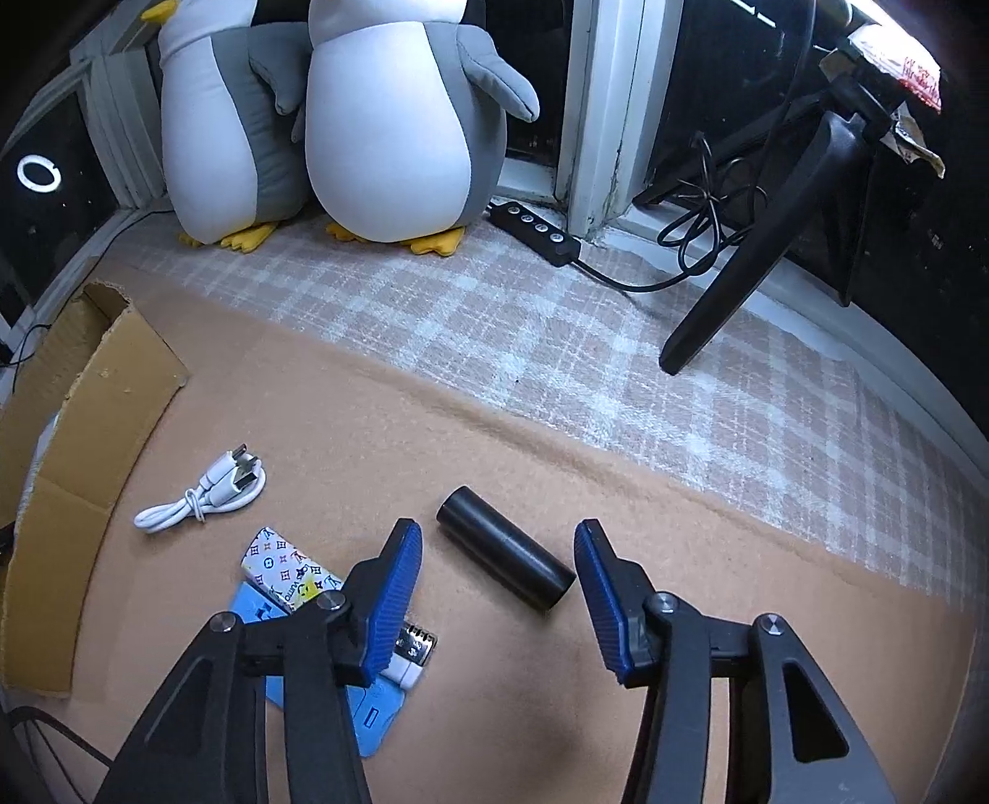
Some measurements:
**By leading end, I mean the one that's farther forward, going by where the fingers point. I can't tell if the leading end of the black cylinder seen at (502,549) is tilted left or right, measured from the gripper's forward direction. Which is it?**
Left.

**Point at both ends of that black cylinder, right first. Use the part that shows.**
(560,598) and (446,499)

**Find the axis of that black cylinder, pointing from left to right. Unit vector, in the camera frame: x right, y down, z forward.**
x=0.75, y=0.59, z=-0.32

